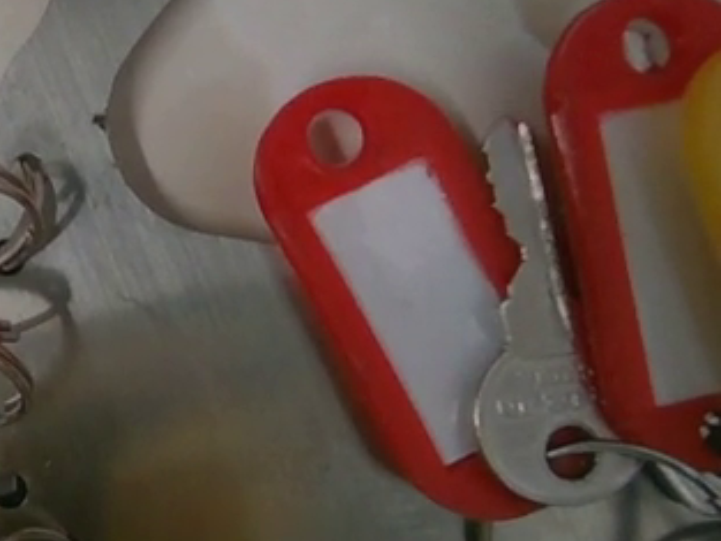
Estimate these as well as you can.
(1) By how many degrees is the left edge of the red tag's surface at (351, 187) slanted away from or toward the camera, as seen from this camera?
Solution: Toward by 13°
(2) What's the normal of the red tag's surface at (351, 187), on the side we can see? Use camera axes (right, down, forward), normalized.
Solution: [0.24, -0.01, -0.97]
